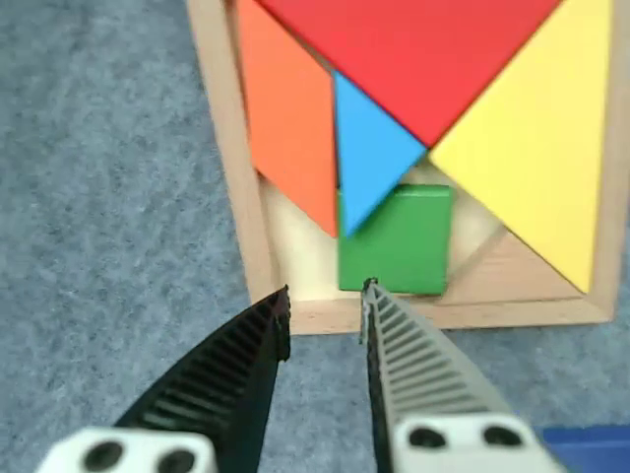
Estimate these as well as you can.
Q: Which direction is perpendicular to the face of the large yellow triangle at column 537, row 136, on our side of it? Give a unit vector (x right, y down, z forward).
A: x=-0.07, y=0.35, z=-0.93
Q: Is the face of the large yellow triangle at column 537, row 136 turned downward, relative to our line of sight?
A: yes
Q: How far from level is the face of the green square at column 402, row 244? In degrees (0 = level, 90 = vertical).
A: 0°
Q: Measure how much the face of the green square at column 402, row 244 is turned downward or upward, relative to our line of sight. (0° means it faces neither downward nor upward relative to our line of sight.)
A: 22° down
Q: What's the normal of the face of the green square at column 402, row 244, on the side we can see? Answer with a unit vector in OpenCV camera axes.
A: x=-0.08, y=0.36, z=-0.93
